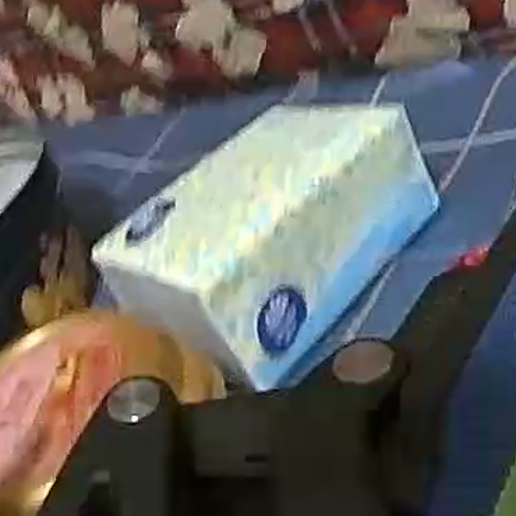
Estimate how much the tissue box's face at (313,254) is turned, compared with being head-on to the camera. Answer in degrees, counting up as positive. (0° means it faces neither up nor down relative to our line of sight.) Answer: -7
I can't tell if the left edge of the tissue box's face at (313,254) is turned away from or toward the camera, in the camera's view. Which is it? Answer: Toward.
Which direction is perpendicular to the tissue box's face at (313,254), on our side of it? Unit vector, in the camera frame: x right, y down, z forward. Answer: x=0.60, y=0.11, z=-0.79
